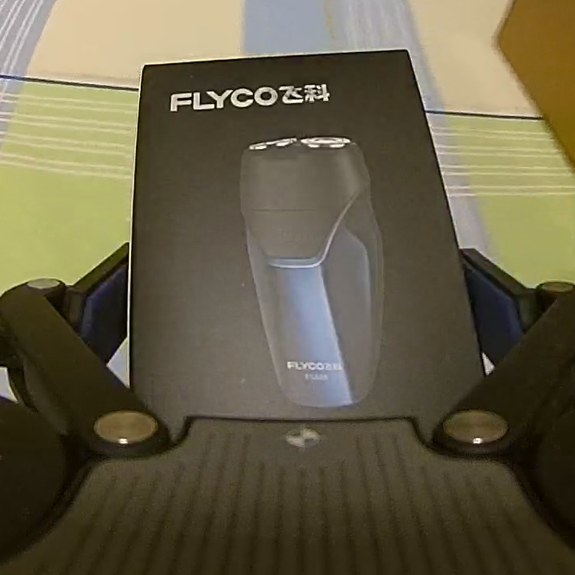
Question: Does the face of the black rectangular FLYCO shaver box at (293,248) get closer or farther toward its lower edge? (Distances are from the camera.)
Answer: Closer

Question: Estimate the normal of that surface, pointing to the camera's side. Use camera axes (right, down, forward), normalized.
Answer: x=-0.02, y=-0.31, z=-0.95

